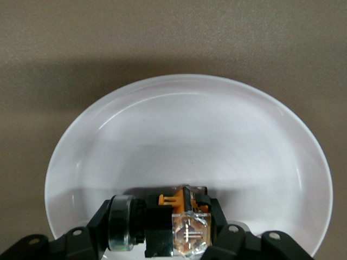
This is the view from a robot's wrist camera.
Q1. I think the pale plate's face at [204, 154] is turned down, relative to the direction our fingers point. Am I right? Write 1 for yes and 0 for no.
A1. 1

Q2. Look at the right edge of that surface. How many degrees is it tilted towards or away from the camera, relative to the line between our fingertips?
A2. towards by 3°

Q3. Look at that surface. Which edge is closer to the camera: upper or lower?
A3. upper

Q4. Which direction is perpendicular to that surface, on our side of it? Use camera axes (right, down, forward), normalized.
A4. x=-0.04, y=0.34, z=-0.94

